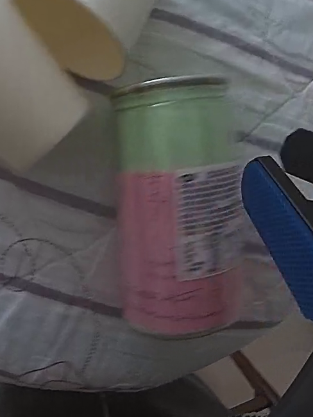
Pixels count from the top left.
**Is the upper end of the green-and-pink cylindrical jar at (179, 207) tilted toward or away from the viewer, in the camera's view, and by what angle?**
toward the viewer by 7 degrees

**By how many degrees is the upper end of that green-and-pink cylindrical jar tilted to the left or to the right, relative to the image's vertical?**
to the left by 2 degrees

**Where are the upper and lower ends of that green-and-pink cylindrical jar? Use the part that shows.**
(171, 77) and (179, 336)

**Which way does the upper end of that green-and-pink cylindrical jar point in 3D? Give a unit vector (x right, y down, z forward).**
x=-0.05, y=-0.99, z=-0.11

